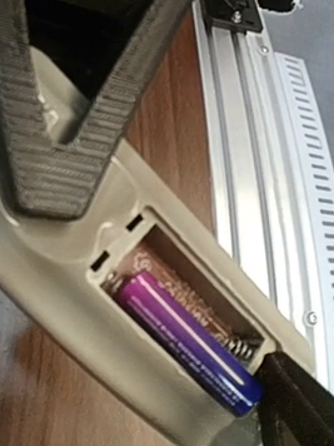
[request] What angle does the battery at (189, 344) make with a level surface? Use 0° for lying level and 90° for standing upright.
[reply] 8°
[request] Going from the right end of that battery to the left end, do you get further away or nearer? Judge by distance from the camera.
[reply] Nearer
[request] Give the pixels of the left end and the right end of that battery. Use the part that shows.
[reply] (126, 280) and (254, 406)
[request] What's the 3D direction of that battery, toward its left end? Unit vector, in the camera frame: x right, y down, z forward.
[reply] x=-0.69, y=-0.72, z=-0.09
